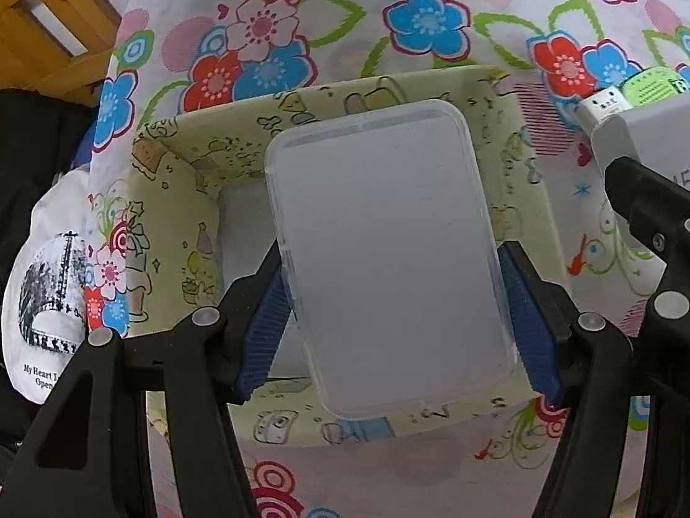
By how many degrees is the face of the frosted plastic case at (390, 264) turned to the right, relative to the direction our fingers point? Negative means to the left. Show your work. Normal (right, down, forward): x=-0.16, y=0.10, z=-0.98
Fingers: x=0.11, y=-0.54, z=0.84
Result: -3
